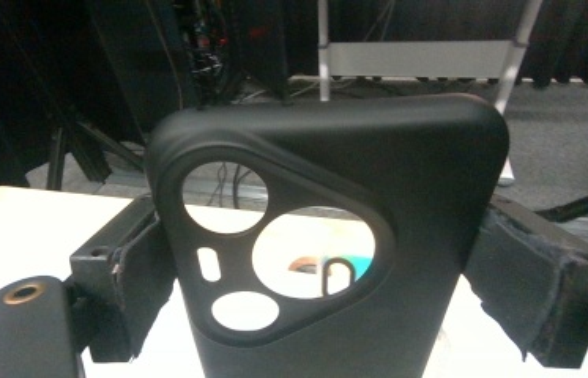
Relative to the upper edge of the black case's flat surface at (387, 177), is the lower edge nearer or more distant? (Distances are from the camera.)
More distant.

